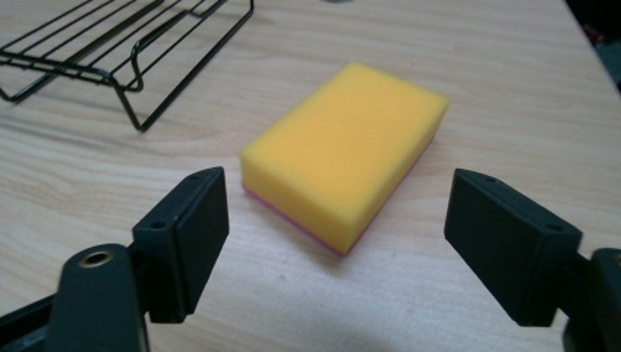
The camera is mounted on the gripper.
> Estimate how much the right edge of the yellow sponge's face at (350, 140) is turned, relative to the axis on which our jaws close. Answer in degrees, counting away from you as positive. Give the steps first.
Normal (right, down, forward): [0.02, -0.62, -0.78]
Line between the fingertips: [1.00, 0.01, 0.01]
Result: 1
